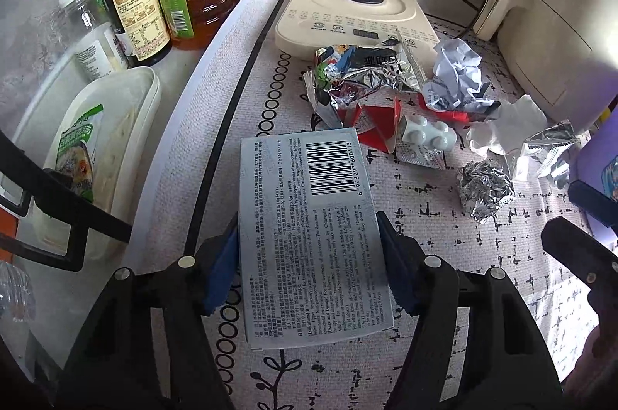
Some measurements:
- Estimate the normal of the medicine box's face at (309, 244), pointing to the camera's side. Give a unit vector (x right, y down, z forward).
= [0.01, -0.30, -0.95]
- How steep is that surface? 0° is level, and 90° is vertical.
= 2 degrees
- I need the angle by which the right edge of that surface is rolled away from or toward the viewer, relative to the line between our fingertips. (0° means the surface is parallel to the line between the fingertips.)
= 1 degree toward the viewer
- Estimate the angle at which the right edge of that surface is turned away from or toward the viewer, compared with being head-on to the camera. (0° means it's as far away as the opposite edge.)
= 1 degree away from the viewer
